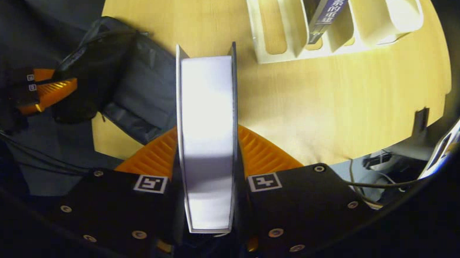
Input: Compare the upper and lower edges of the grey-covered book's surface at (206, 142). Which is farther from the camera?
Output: The lower edge.
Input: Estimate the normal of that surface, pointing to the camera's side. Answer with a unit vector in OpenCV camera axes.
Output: [0.04, 0.21, -0.98]
